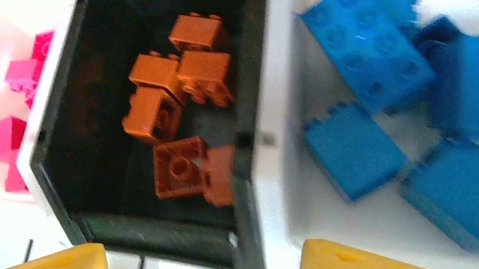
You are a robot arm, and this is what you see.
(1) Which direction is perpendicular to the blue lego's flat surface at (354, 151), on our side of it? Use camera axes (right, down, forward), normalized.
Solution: x=-0.25, y=-0.28, z=-0.93
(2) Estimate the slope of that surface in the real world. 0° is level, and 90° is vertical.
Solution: 2 deg
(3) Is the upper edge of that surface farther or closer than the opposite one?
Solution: farther
